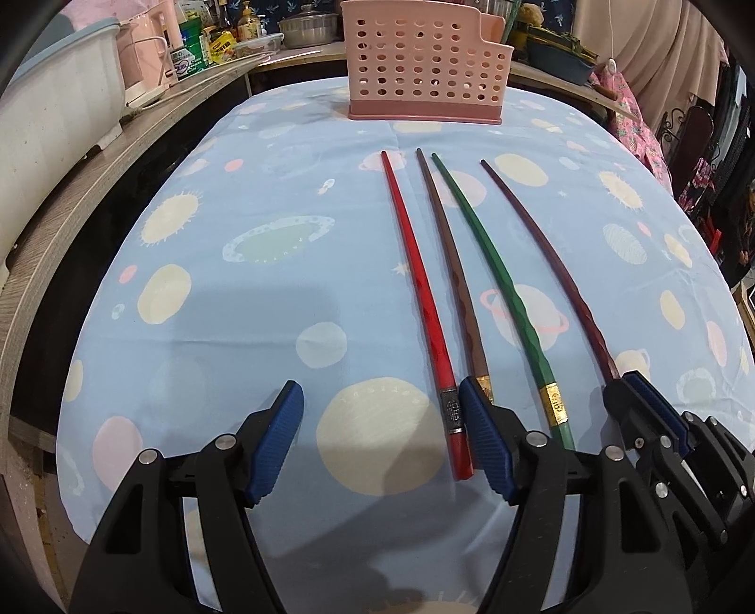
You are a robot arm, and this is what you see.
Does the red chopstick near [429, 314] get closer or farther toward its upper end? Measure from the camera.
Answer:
Farther.
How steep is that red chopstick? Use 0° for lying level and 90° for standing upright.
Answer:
0°.
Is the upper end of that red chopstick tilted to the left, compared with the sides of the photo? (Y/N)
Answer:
Y
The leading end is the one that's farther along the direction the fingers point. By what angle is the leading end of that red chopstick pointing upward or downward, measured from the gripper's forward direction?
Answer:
Up by 42°.
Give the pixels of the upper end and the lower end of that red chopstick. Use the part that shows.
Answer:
[382, 151] and [464, 479]
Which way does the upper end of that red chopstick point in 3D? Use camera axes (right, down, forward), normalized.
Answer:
(-0.13, -0.84, 0.53)
